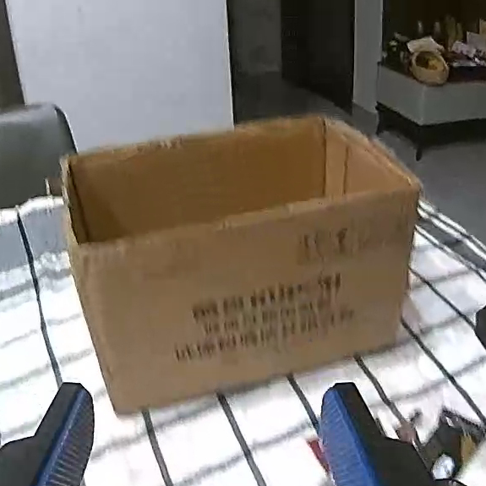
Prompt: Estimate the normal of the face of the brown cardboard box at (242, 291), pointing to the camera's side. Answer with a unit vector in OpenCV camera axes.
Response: (0.29, 0.53, -0.79)

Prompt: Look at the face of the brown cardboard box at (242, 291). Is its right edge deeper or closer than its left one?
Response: deeper

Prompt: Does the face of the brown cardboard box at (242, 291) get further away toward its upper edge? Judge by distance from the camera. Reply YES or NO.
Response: NO

